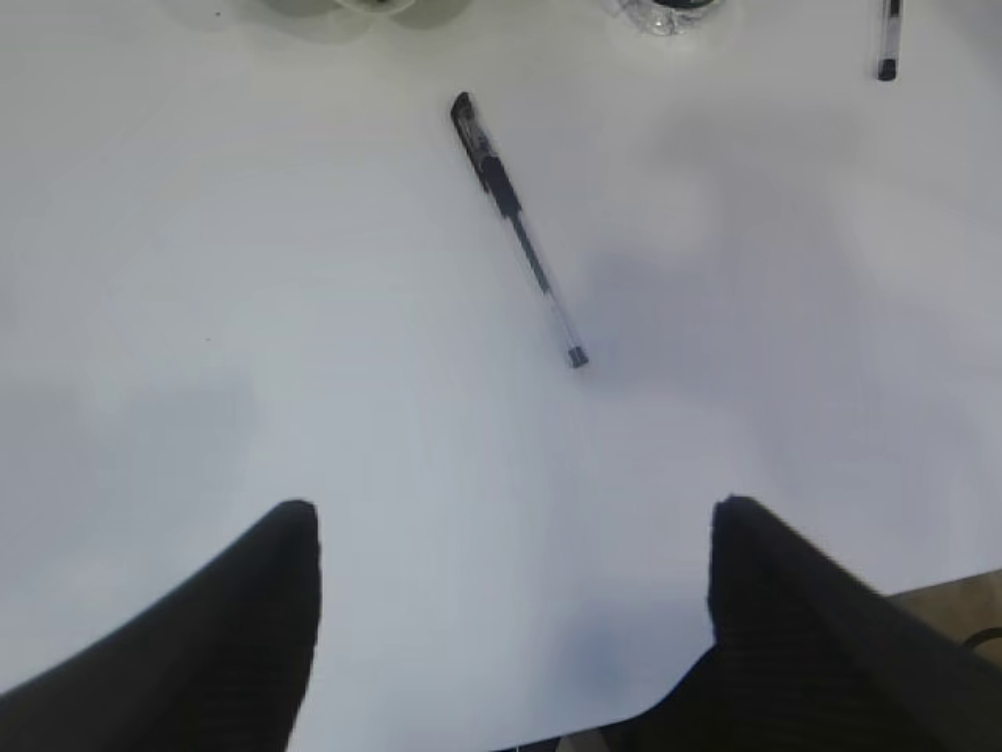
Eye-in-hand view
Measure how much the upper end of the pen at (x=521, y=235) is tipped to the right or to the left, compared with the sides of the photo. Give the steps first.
Ends: upper (x=455, y=97); lower (x=584, y=365)
Result: 26 deg left

